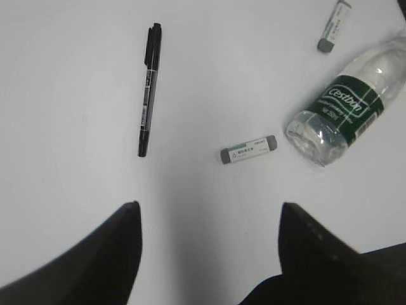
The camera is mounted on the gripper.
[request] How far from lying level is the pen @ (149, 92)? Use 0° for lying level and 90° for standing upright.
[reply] 1 degree
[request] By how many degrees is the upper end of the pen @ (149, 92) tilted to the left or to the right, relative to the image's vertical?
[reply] to the right by 6 degrees
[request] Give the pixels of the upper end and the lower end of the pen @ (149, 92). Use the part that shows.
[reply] (156, 23) and (142, 156)
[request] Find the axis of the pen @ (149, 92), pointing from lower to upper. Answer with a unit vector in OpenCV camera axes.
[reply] (0.12, -0.99, -0.07)
